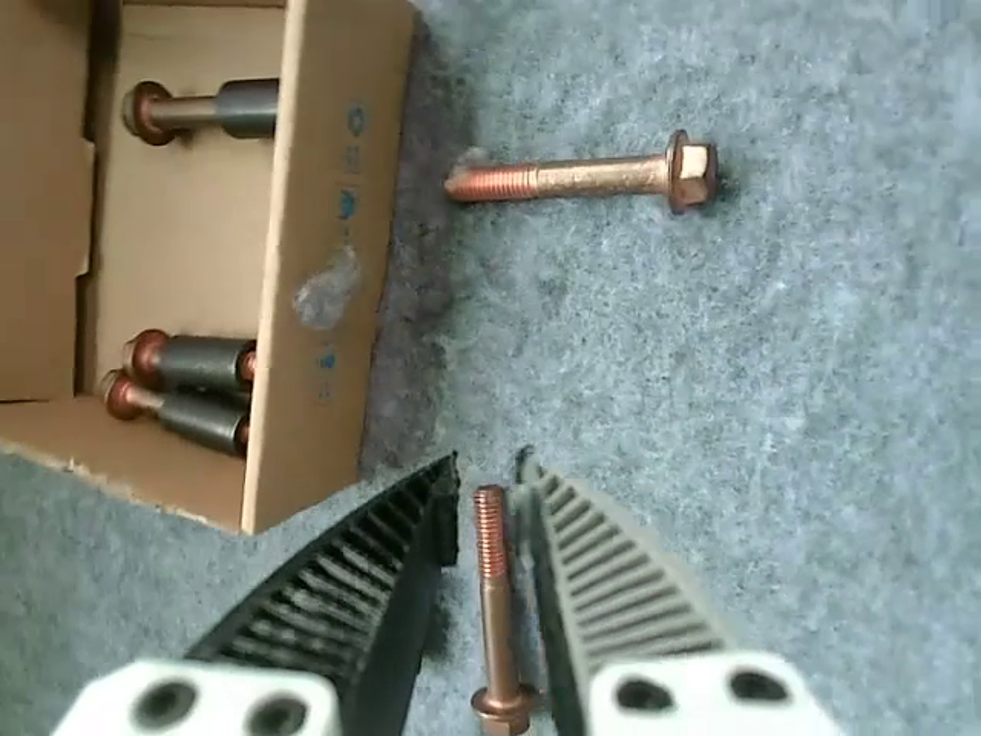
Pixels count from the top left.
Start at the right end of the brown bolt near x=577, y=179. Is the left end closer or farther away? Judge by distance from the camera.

farther away

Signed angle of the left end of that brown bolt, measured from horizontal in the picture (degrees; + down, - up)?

3

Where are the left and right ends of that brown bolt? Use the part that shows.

x=445, y=186 and x=717, y=172

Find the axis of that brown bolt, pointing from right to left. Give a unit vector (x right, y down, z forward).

(-0.87, -0.09, 0.49)

